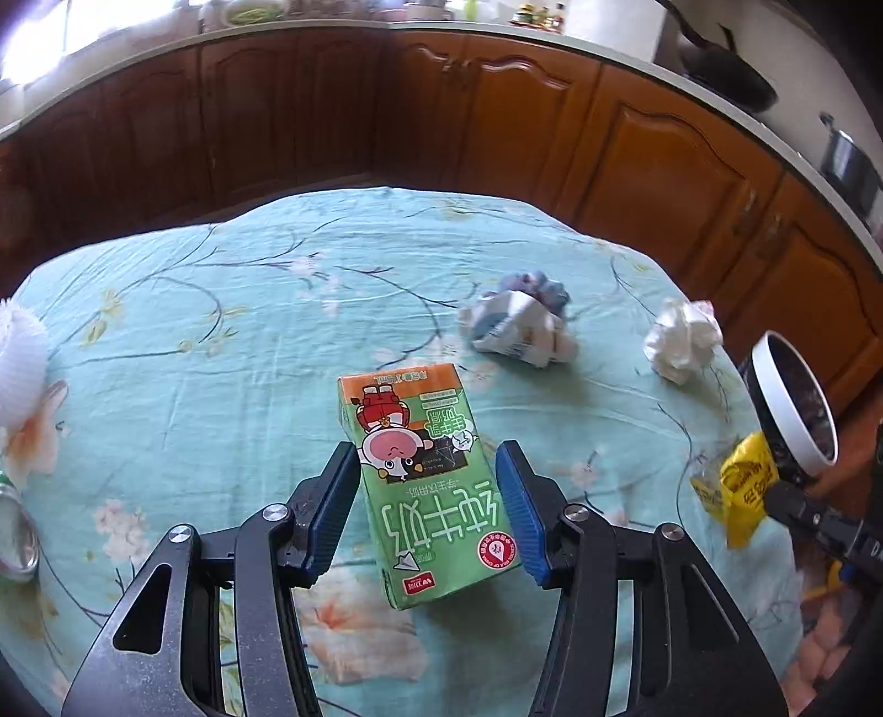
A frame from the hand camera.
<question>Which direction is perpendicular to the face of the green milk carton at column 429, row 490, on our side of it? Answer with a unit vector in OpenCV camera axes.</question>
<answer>[0.15, -0.61, -0.78]</answer>
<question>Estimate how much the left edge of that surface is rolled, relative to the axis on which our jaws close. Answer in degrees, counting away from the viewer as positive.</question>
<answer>-5</answer>
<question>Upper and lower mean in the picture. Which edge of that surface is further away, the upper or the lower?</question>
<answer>upper</answer>
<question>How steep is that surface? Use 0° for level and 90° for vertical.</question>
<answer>2 degrees</answer>
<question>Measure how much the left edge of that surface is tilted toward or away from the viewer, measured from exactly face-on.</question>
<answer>toward by 7 degrees</answer>
